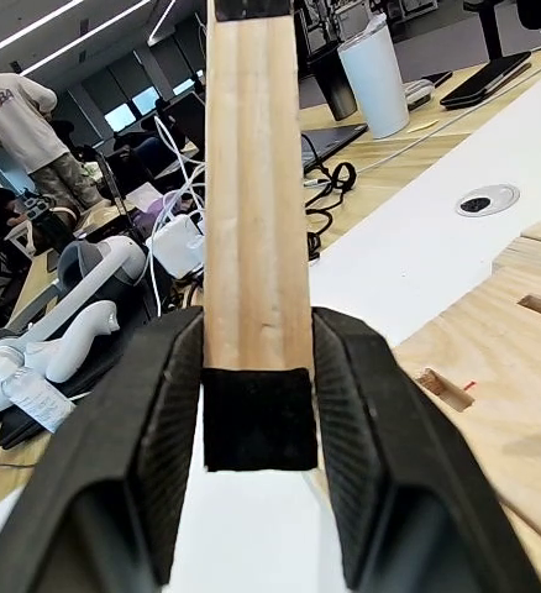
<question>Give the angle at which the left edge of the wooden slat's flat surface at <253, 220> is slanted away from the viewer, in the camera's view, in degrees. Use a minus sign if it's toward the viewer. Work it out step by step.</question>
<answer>Normal (right, down, forward): x=-0.02, y=-0.26, z=-0.96
Result: 4</answer>
